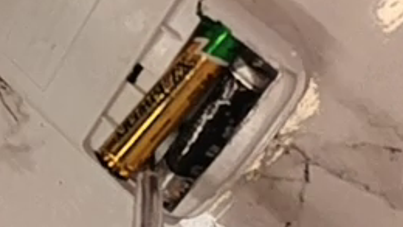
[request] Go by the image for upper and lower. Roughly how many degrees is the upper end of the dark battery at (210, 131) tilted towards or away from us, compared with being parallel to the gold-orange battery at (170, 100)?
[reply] 1° away.
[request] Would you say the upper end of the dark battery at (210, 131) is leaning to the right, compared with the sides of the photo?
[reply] Yes.
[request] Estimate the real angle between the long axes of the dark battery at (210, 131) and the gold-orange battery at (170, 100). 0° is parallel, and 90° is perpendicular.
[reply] 4°.
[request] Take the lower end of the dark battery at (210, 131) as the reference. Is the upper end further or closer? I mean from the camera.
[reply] Closer.
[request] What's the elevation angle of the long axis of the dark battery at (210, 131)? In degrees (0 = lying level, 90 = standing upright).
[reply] 2°.
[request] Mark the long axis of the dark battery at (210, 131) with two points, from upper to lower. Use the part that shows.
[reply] (262, 60) and (156, 201)
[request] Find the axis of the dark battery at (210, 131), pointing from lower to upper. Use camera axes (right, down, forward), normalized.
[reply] x=0.58, y=-0.79, z=-0.21
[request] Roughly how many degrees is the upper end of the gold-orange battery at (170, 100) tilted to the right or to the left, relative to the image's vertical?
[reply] 40° right.
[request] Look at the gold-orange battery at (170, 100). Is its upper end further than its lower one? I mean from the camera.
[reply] No.
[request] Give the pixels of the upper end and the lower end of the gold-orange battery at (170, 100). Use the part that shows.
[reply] (228, 29) and (111, 171)
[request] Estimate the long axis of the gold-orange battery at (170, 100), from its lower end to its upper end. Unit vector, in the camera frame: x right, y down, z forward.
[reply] x=0.64, y=-0.74, z=-0.23
